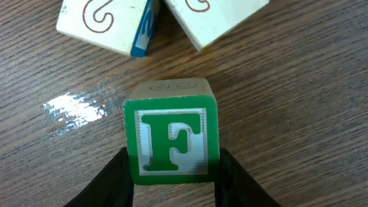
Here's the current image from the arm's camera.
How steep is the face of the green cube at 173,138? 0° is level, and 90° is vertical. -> 6 degrees
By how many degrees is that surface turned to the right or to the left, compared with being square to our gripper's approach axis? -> 2 degrees left
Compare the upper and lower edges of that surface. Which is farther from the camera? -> Lower
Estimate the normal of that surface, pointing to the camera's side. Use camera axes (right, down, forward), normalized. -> [-0.01, 0.25, -0.97]
